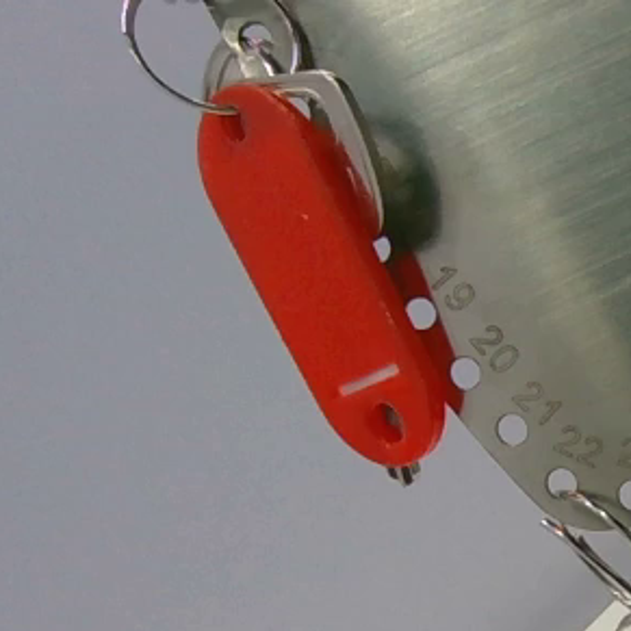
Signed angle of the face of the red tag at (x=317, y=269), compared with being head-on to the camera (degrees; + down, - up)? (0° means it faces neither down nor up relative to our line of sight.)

12

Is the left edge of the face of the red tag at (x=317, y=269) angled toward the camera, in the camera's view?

No.

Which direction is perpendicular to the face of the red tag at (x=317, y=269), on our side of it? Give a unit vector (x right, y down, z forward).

(-0.55, 0.21, -0.81)

